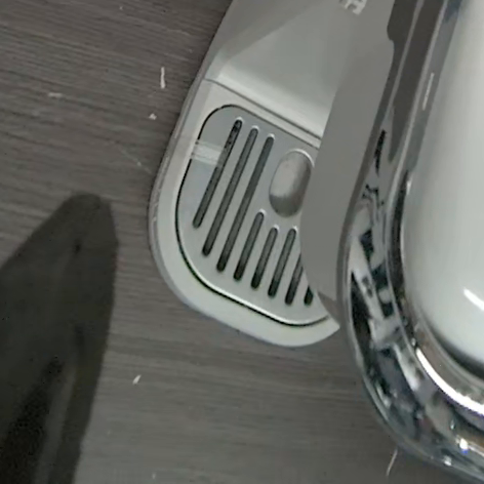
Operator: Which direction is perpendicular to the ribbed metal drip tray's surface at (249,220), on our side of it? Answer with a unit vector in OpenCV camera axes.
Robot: (0.25, 0.04, -0.97)
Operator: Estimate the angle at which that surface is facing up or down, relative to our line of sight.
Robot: 1° down
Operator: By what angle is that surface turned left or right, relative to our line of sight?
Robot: 15° right
